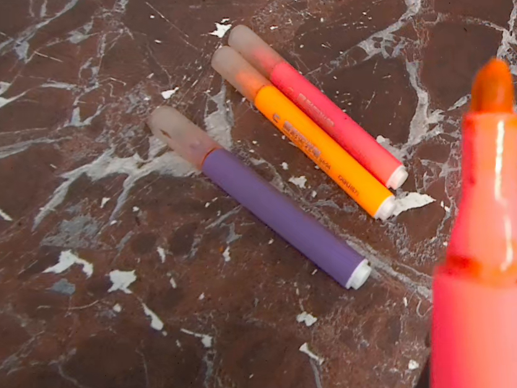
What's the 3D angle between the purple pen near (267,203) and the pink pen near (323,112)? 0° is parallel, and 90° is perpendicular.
5 degrees

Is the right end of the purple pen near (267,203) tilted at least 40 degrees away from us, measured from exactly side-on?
nope

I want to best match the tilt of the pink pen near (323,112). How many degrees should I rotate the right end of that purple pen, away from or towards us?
turn it 1 degree towards us

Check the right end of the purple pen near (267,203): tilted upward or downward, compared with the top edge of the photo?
down

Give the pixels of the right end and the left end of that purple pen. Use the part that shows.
(365,281) and (153,111)

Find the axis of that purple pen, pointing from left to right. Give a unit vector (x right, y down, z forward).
x=0.70, y=0.60, z=-0.38

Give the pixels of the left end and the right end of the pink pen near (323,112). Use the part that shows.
(231,29) and (402,184)

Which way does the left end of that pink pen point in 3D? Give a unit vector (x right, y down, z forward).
x=-0.64, y=-0.66, z=0.40

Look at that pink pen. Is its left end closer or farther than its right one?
farther

